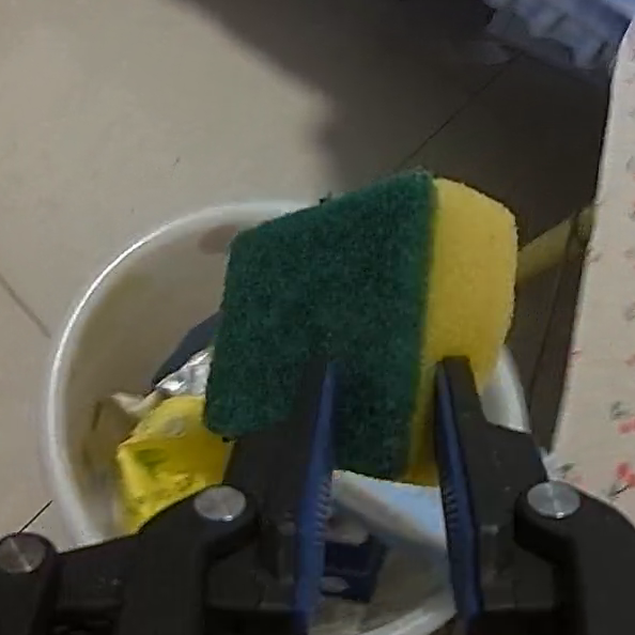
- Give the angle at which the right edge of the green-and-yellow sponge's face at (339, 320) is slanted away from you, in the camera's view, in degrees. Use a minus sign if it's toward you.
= -53
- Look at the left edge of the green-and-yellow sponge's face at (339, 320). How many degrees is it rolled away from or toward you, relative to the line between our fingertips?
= 49° away from me.
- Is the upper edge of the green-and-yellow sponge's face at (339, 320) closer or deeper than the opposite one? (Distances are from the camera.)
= Deeper.
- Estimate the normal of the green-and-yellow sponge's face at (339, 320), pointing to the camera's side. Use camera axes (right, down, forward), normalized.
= [-0.81, -0.11, -0.57]
